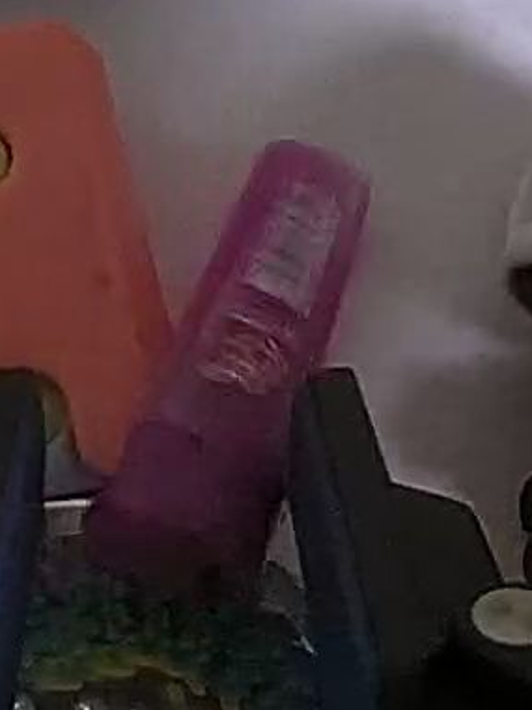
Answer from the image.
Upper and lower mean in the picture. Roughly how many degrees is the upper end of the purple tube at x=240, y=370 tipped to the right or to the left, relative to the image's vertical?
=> 21° right
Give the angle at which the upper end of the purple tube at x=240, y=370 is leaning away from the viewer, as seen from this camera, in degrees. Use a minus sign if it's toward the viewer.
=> 39
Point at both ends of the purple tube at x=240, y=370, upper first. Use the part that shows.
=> x=324, y=150 and x=152, y=588
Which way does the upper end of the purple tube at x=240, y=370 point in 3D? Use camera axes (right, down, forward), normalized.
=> [0.27, -0.74, 0.62]
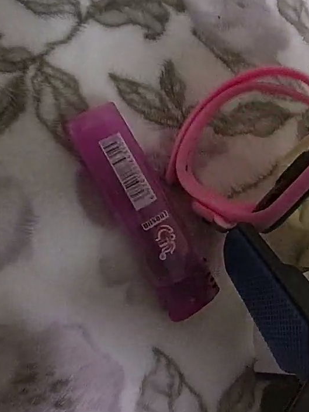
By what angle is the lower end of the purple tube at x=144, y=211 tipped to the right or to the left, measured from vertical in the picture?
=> 28° right
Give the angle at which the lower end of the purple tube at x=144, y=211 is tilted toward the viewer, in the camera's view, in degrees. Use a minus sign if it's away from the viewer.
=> -3
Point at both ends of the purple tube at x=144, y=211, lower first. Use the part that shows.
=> x=197, y=312 and x=89, y=109
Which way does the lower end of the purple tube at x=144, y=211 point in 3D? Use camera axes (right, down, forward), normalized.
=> [0.48, 0.88, 0.05]
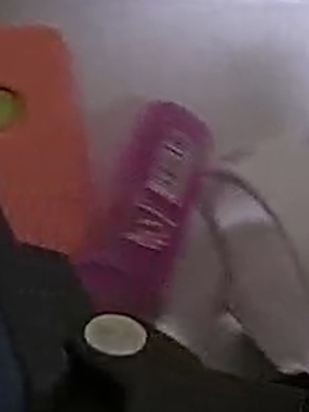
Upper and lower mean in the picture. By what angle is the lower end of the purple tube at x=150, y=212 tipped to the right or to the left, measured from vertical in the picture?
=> 18° left
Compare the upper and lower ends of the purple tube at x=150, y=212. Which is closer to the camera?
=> lower
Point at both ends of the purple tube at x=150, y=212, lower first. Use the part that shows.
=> x=113, y=317 and x=182, y=104
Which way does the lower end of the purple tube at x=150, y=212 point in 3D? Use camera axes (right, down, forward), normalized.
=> [-0.19, 0.64, -0.74]
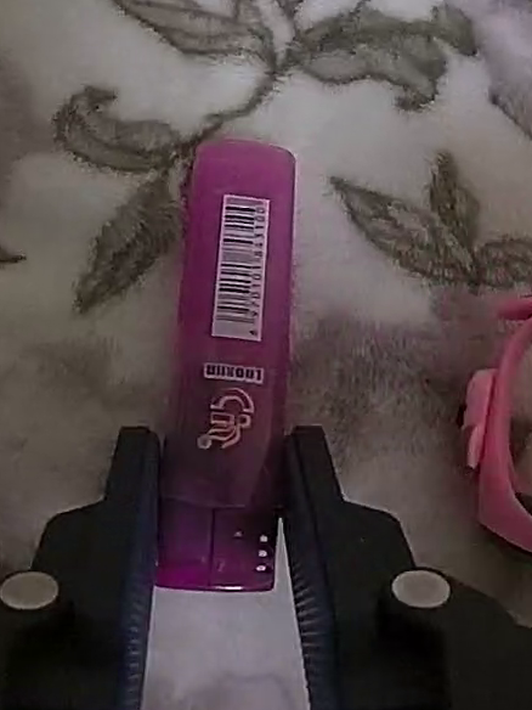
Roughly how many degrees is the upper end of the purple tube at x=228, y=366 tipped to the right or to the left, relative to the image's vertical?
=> 3° right
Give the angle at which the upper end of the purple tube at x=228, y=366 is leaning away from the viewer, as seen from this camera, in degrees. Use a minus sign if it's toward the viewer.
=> 14
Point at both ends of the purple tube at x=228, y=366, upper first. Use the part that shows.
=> x=239, y=141 and x=216, y=590
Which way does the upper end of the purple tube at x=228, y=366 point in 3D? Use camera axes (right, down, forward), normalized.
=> [0.03, -0.97, 0.23]
